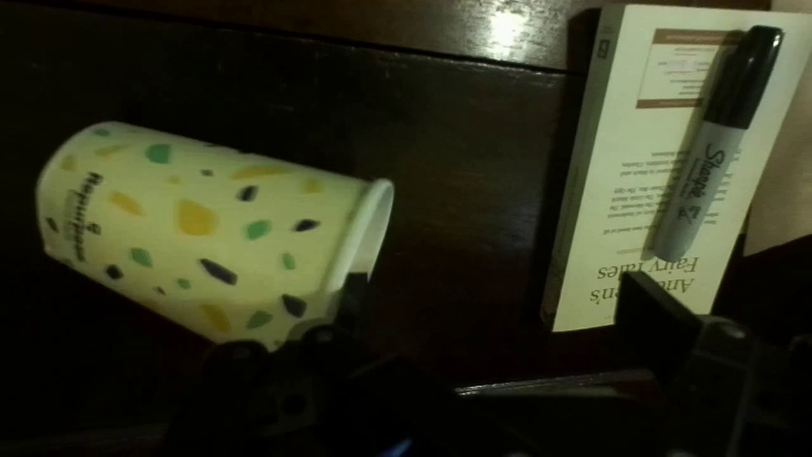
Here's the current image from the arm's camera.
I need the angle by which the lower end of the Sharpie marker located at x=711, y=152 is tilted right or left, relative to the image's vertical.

24° left

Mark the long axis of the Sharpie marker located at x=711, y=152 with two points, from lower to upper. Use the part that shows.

x=663, y=259 and x=768, y=26

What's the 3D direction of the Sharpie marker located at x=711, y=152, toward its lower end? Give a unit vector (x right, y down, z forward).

[-0.16, 0.90, 0.41]

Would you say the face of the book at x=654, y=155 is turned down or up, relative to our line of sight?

down

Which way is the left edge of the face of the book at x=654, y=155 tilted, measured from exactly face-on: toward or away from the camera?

toward

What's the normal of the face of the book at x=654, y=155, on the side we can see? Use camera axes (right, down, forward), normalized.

[0.24, 0.43, -0.87]

